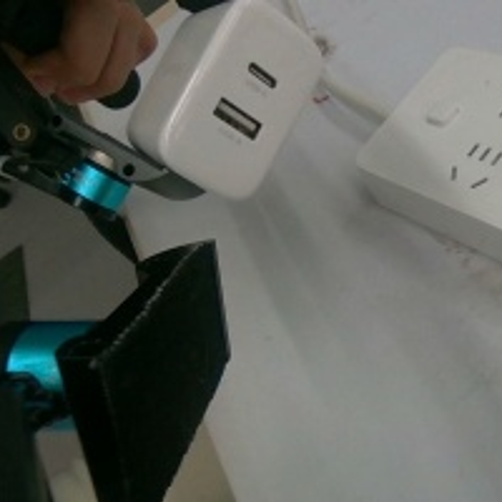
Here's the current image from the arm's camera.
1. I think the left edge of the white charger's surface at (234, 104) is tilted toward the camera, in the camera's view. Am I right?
yes
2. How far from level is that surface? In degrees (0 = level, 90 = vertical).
65°
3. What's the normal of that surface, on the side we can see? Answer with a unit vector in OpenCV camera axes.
(0.25, 0.17, -0.95)
